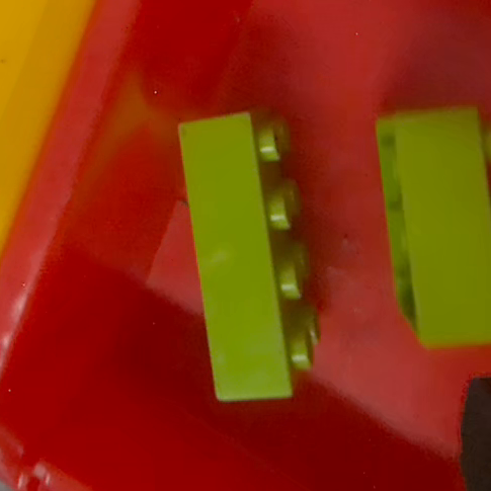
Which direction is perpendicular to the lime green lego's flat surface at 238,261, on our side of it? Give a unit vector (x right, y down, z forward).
(-0.22, 0.22, -0.95)

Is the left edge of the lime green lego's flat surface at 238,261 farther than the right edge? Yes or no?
Yes

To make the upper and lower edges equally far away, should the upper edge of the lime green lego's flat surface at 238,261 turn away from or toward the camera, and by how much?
Turn it 14° away from the camera

